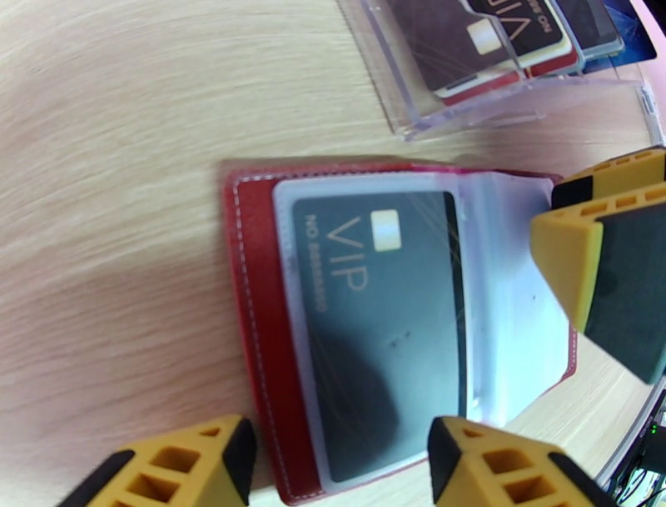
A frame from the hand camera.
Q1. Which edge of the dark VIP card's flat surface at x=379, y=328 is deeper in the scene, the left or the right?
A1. right

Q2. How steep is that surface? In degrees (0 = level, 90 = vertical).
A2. 1°

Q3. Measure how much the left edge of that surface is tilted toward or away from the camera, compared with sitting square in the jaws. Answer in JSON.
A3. {"direction": "toward", "degrees": 20}

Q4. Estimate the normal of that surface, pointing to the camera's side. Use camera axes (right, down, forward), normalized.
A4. x=0.33, y=-0.03, z=-0.94

